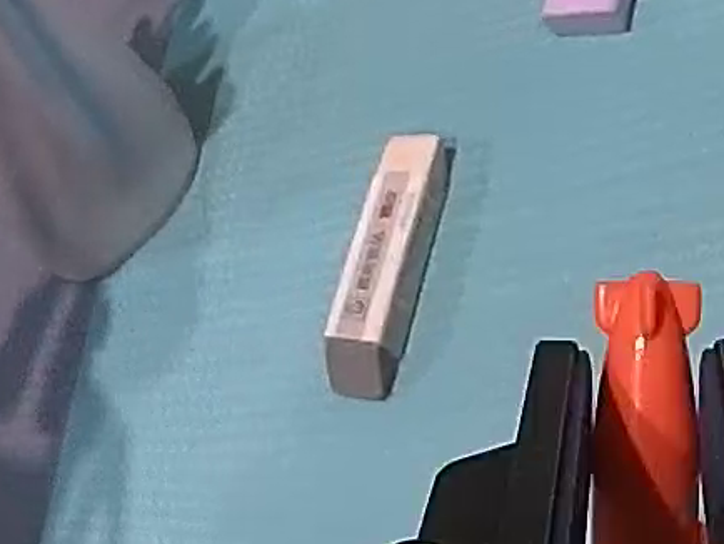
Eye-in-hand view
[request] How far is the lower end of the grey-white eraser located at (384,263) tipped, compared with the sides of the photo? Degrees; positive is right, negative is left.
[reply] -16
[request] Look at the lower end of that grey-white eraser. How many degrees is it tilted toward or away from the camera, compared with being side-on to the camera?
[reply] 20 degrees toward
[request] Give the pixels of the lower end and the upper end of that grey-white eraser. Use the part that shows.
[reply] (349,396) and (423,131)
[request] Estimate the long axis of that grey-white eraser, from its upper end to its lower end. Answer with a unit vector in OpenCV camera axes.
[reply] [-0.27, 0.91, -0.33]
